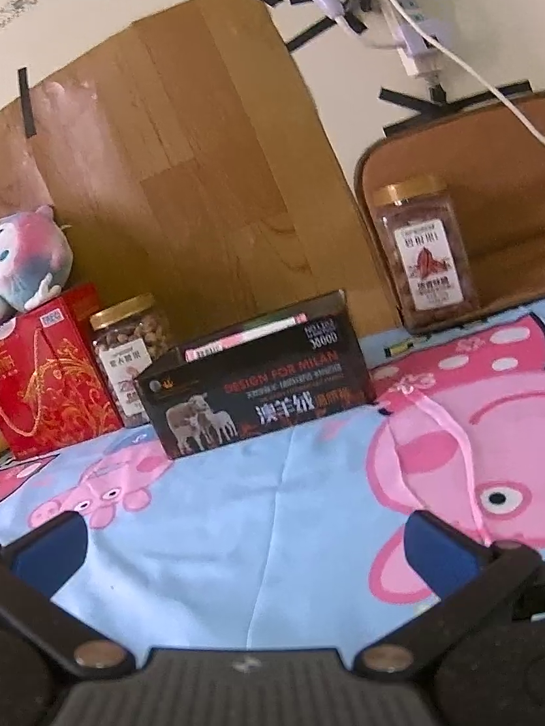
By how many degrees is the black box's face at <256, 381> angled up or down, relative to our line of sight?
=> down by 19 degrees
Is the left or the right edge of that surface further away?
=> the left edge
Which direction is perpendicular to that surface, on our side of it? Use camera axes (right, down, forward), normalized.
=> [-0.12, 0.29, -0.95]
